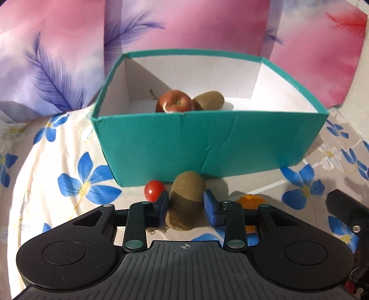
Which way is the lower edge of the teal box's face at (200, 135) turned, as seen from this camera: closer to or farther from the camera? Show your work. Normal (right, down, forward): x=0.16, y=0.74, z=-0.65
Result: farther from the camera
